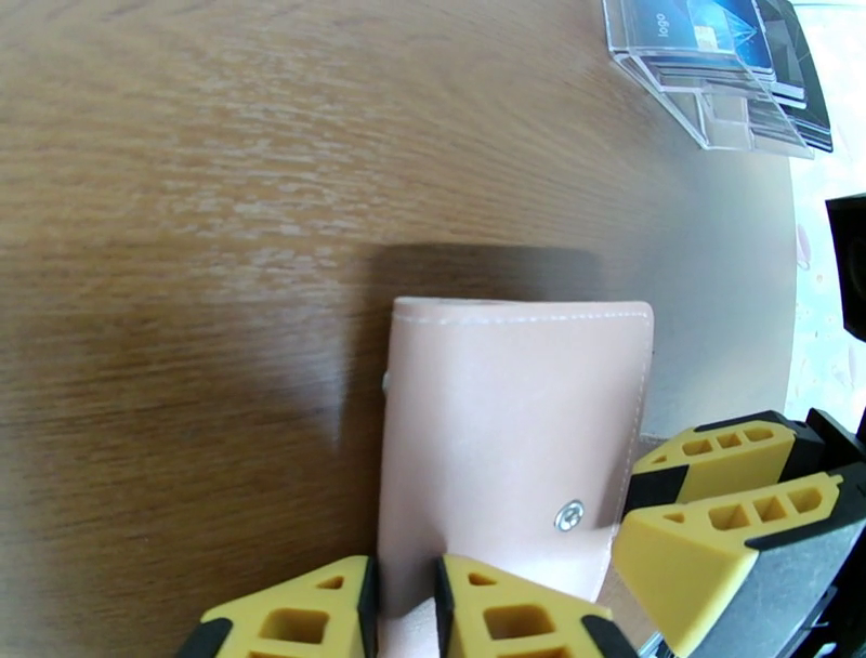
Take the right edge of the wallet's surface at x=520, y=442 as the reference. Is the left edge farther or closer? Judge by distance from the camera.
closer

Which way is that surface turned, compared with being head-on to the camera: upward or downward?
down

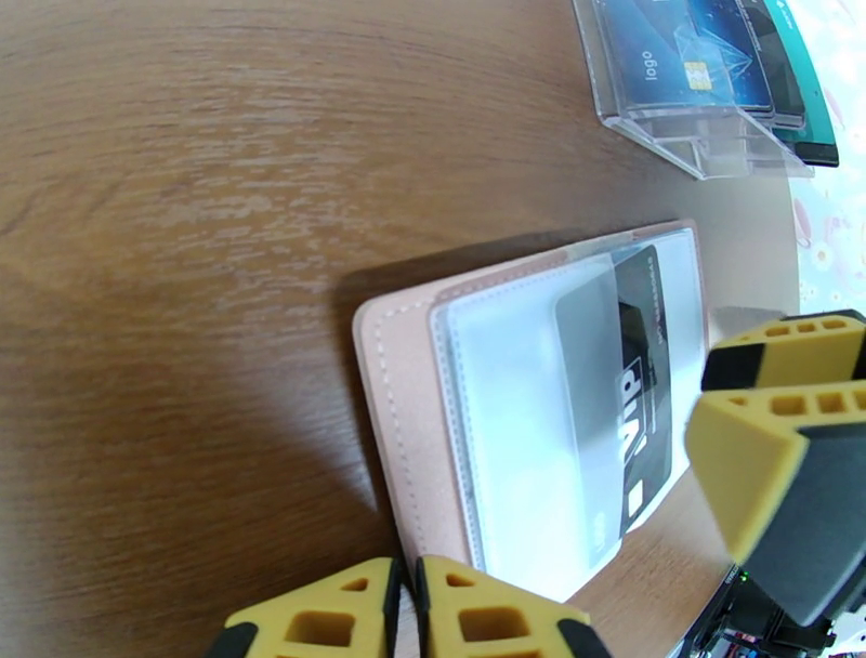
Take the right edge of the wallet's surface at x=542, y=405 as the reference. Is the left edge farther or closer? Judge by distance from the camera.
closer

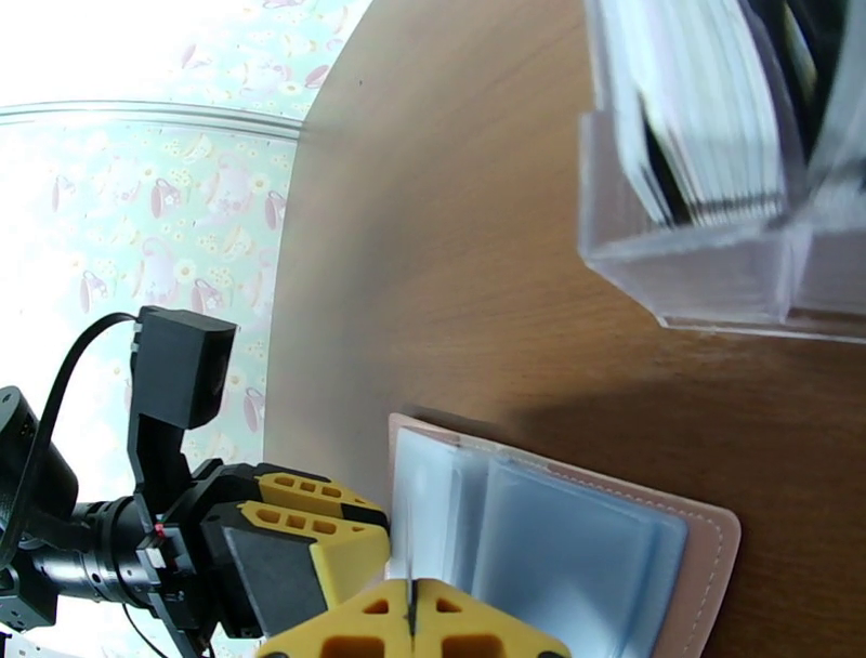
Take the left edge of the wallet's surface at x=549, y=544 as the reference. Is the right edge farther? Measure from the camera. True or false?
false

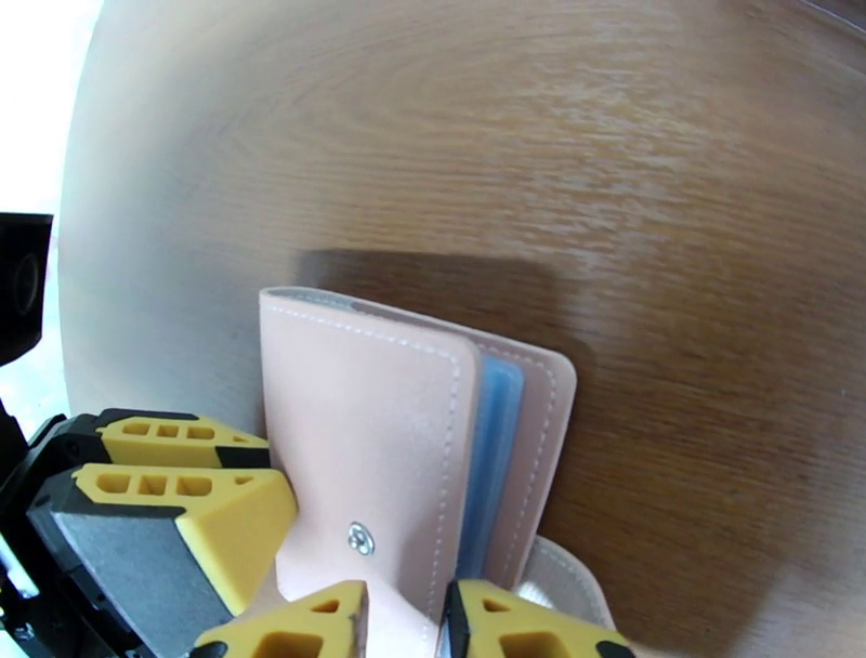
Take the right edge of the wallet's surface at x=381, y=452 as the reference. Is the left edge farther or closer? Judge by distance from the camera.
farther

